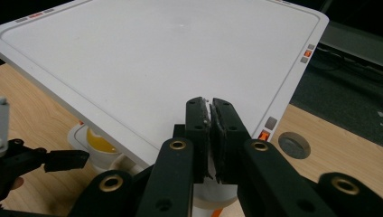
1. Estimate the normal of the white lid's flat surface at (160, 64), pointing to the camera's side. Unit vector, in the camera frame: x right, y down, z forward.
[0.05, -0.66, -0.75]
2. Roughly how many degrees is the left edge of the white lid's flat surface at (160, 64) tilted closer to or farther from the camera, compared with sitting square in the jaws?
Closer by 3 degrees
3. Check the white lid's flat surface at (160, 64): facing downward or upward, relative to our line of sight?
Up
